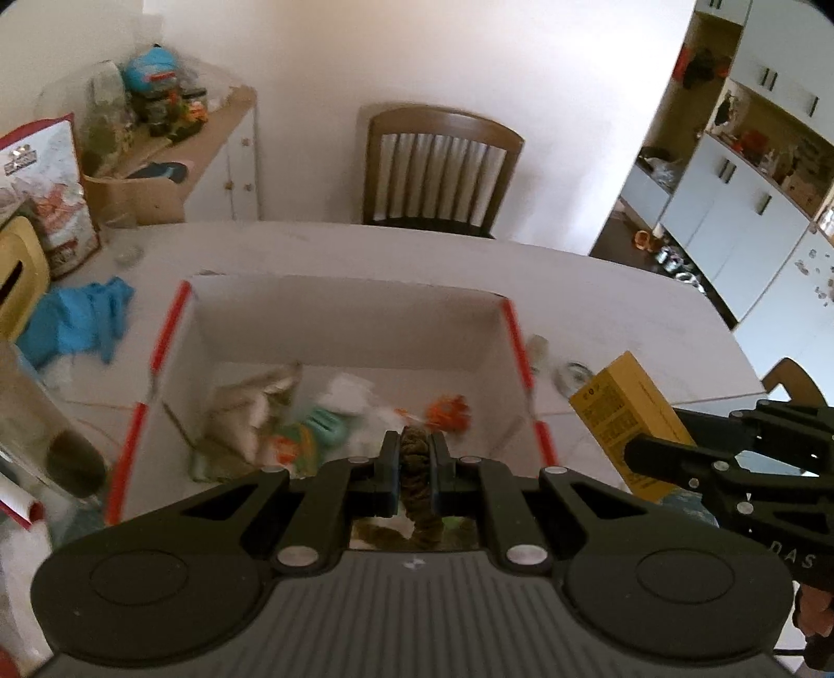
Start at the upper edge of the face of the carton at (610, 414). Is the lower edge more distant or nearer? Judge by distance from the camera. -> more distant
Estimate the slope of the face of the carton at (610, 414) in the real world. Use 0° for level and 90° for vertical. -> 80 degrees
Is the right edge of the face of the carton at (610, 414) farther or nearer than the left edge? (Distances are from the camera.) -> nearer
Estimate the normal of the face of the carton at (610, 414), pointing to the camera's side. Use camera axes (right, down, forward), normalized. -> x=-0.81, y=0.17, z=-0.57
